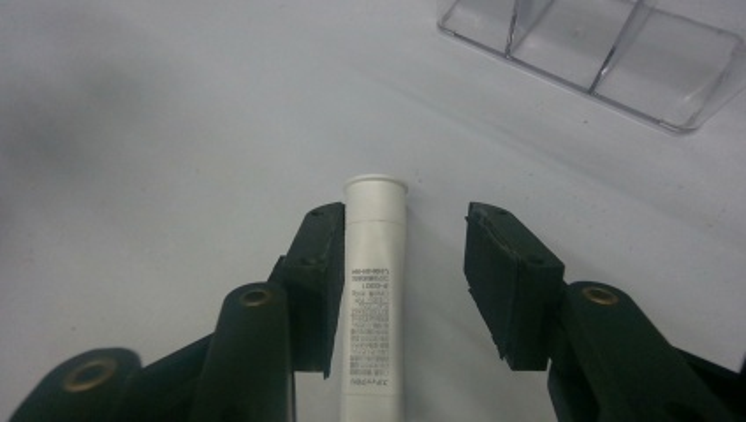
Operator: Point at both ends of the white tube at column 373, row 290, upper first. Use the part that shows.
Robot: column 373, row 174 and column 372, row 421
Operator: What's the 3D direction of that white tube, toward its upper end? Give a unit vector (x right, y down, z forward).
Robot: (0.00, -0.96, 0.27)
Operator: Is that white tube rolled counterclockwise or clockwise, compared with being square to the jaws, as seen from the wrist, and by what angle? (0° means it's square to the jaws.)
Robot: 0°.
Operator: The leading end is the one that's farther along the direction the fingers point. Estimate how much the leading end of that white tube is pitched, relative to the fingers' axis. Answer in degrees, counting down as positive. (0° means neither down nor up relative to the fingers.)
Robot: -57
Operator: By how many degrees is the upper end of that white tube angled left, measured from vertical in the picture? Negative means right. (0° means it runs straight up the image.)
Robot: 0
